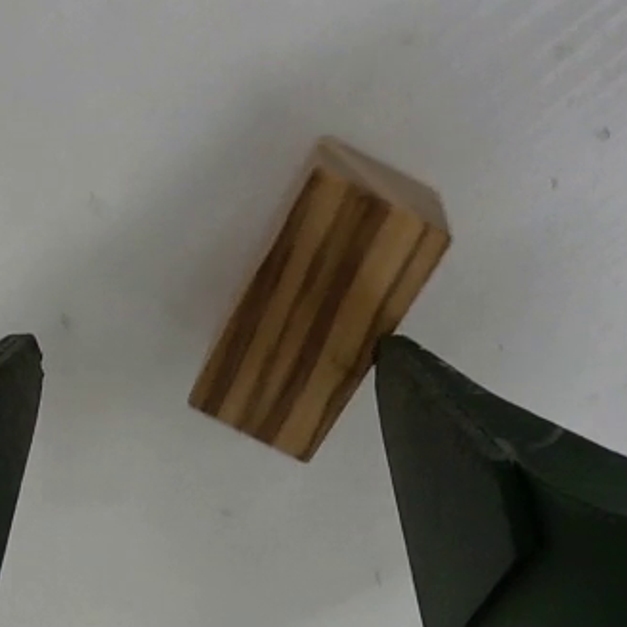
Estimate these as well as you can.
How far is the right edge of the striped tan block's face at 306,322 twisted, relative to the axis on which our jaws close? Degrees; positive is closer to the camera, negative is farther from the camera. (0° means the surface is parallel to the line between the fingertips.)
11
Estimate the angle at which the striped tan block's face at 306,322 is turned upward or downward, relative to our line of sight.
Down by 26°.
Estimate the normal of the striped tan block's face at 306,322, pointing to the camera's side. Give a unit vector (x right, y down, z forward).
x=-0.09, y=0.42, z=-0.90
